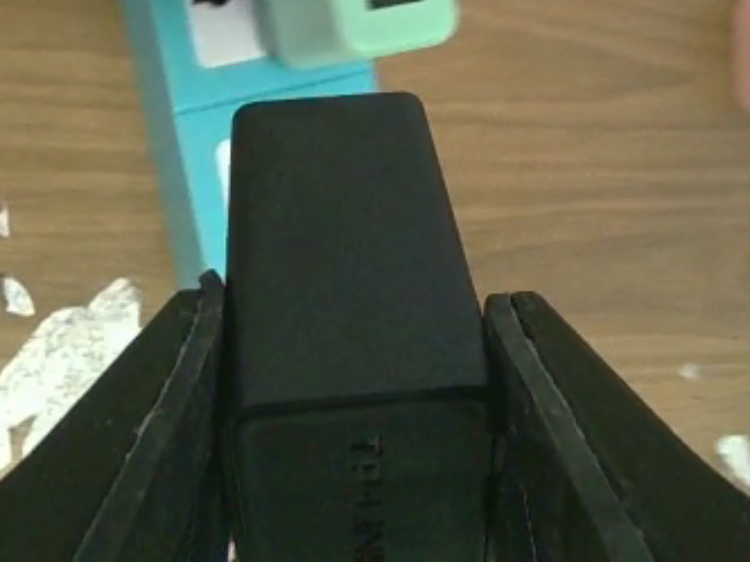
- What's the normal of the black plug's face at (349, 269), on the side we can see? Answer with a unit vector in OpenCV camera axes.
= [0.01, -0.67, -0.74]
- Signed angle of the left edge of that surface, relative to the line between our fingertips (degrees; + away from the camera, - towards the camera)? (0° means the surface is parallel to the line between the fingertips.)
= -1
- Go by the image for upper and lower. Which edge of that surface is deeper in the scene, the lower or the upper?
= upper
